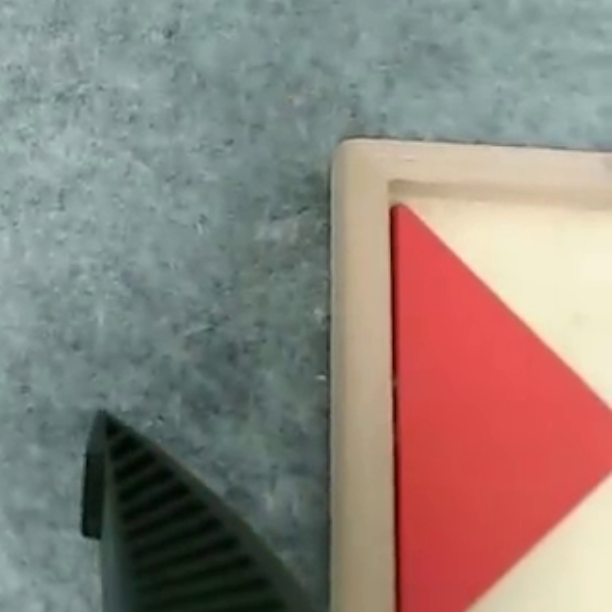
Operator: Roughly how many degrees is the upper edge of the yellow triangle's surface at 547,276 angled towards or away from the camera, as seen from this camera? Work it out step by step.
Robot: Normal (right, down, forward): (0.26, -0.17, -0.95)
Result: away by 13 deg
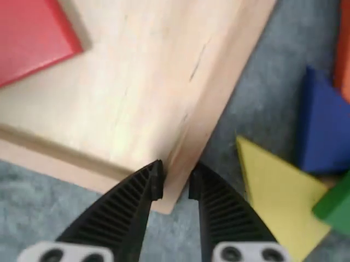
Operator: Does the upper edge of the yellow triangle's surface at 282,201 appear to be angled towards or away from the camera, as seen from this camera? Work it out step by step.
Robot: Normal (right, down, forward): (-0.06, 0.32, -0.95)
Result: towards
